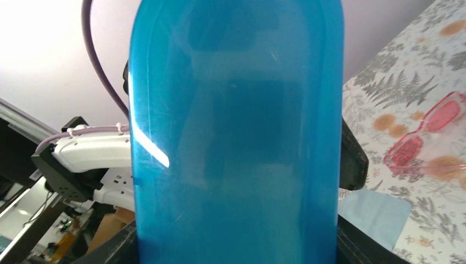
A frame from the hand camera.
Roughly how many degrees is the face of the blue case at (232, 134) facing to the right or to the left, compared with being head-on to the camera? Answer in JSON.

{"direction": "left", "degrees": 4}

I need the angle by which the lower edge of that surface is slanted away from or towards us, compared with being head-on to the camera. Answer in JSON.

{"direction": "away", "degrees": 4}

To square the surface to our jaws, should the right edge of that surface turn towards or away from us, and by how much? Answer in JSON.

{"turn": "away", "degrees": 2}

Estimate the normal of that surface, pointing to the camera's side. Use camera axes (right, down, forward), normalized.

x=-0.07, y=0.05, z=-1.00

